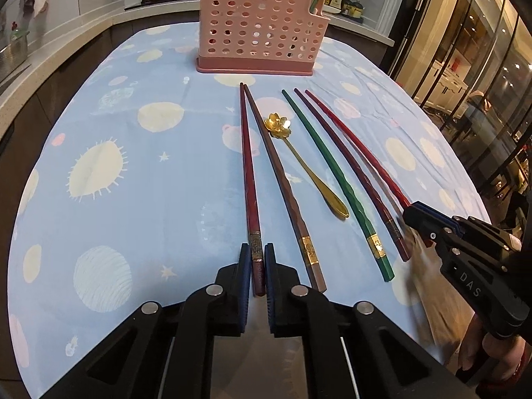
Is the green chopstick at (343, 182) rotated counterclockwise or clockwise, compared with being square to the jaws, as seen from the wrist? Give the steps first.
Ends: upper (282, 90); lower (390, 280)
Axis, lower to upper (right, down, forward): x=-0.30, y=-0.84, z=0.46
Fingers: x=-0.05, y=-0.29, z=0.96
Result: CCW.
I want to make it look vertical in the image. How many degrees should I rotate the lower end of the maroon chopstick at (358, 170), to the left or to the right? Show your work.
Ends: lower (407, 260); upper (294, 89)
Result: Turn it 33 degrees left.
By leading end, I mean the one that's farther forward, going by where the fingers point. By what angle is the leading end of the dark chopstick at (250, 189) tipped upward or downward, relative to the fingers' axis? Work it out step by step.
Ends: upper (241, 83); lower (260, 296)
Axis, lower to upper (right, down, forward): x=-0.11, y=-0.85, z=0.51
Fingers: x=-0.05, y=-0.29, z=0.96
Result: 42 degrees up.
